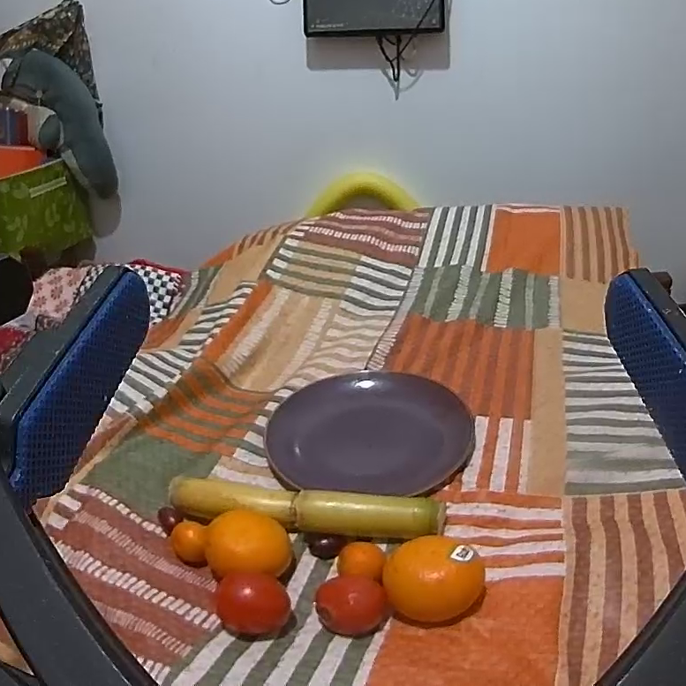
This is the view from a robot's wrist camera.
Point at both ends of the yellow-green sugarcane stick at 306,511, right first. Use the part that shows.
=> 445,522 and 170,484
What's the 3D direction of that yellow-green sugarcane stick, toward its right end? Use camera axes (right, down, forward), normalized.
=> [0.97, 0.05, -0.22]
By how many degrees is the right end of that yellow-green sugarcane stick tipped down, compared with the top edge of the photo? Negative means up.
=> 8
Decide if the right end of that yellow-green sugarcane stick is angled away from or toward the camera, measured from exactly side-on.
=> toward
